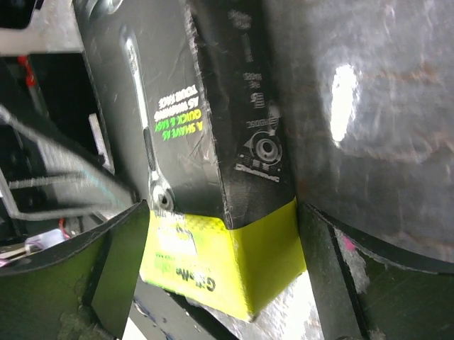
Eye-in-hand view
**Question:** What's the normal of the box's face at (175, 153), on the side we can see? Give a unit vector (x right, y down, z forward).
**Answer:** (-0.68, 0.21, -0.70)

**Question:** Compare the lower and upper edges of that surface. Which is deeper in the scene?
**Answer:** lower

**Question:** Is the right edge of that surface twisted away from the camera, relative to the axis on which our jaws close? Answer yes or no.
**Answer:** no

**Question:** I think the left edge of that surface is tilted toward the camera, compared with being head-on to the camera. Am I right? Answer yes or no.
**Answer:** no

